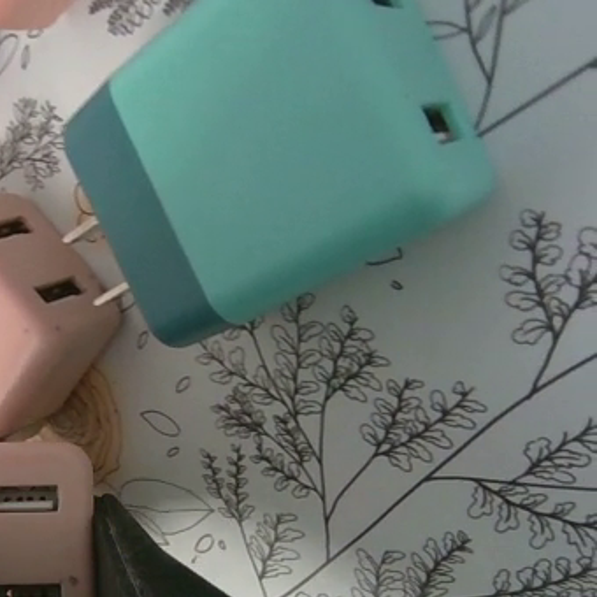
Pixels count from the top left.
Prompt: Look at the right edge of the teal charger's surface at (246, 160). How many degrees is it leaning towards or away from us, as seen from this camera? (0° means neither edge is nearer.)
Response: 26 degrees towards

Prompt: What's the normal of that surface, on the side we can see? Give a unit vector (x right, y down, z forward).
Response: [-0.38, 0.20, -0.90]

